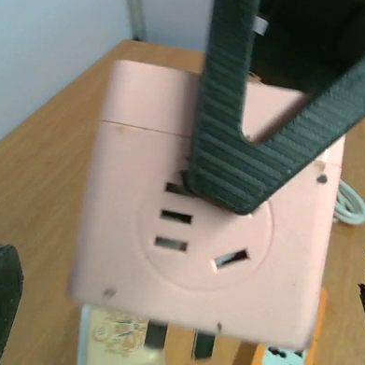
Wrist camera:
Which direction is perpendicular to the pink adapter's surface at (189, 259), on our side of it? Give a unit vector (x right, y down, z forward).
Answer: (-0.13, 0.03, -0.99)
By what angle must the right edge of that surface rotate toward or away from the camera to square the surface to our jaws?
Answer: Turn it 6 deg away from the camera.
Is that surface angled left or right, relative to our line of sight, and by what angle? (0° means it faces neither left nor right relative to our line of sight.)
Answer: 7 deg left.
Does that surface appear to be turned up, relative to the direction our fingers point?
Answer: Yes.
